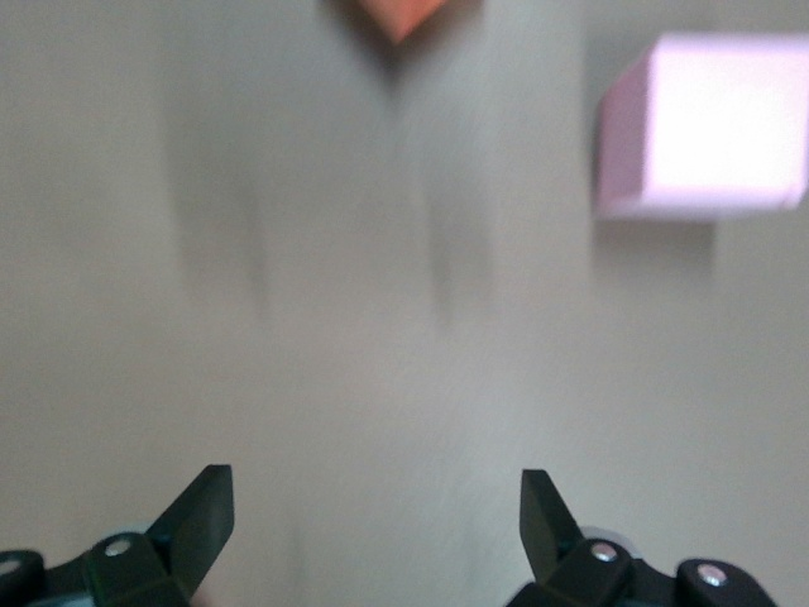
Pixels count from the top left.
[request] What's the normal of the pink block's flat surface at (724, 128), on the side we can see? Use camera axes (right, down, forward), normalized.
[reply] x=-0.05, y=0.07, z=-1.00
